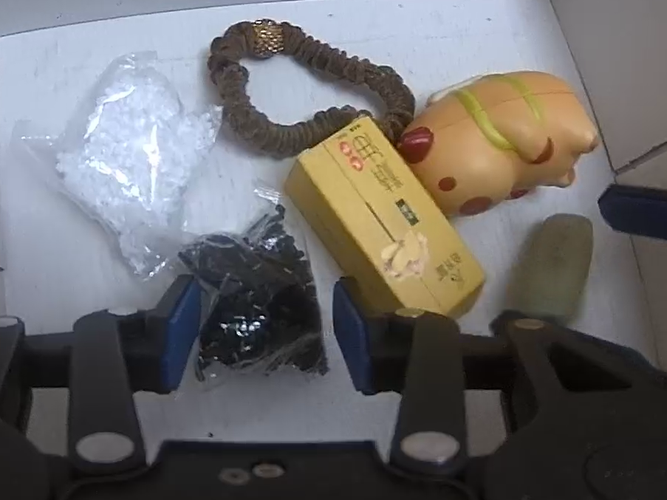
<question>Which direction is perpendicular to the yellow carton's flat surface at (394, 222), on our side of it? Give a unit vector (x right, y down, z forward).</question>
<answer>x=0.22, y=-0.17, z=-0.96</answer>
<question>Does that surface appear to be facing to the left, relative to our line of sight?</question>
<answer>no</answer>
